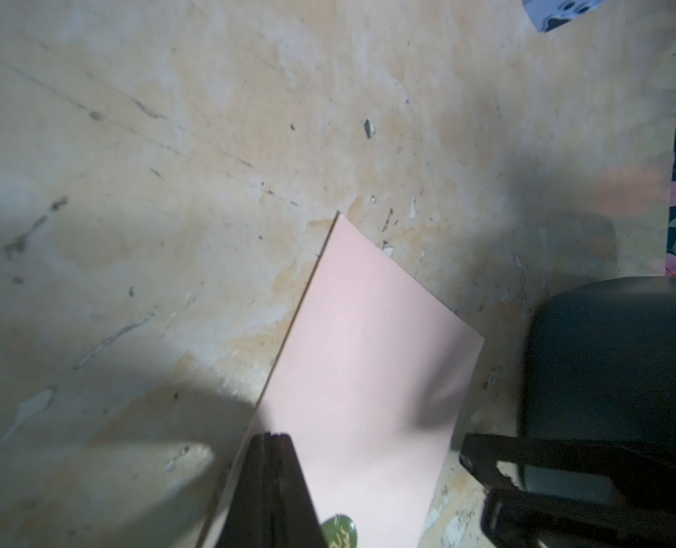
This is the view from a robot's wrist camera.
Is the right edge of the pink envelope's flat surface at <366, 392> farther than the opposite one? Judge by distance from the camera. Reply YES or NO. YES
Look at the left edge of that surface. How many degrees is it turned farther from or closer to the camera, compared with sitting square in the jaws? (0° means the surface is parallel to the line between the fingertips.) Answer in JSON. {"direction": "closer", "degrees": 31}
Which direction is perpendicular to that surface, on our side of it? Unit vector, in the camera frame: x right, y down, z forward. (0.68, 0.05, -0.73)
